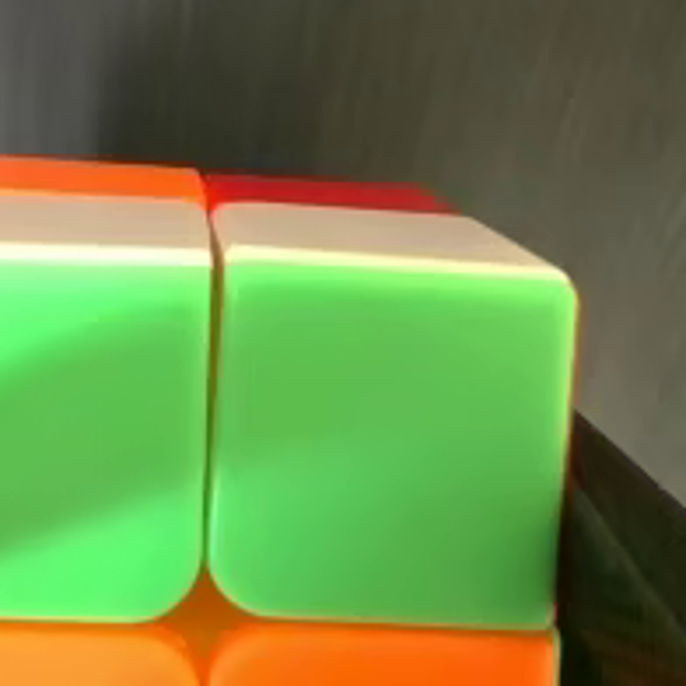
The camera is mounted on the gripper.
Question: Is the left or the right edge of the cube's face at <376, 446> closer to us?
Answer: The left edge.

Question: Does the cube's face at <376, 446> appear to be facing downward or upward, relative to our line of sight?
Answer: Downward.

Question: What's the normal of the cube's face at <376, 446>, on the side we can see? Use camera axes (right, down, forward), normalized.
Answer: x=0.15, y=0.22, z=-0.97

